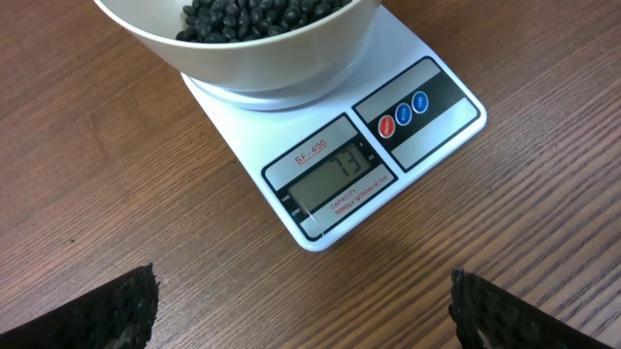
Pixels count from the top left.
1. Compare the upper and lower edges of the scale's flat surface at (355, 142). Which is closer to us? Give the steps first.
Normal (right, down, forward): (-0.02, -0.23, -0.97)
Result: lower
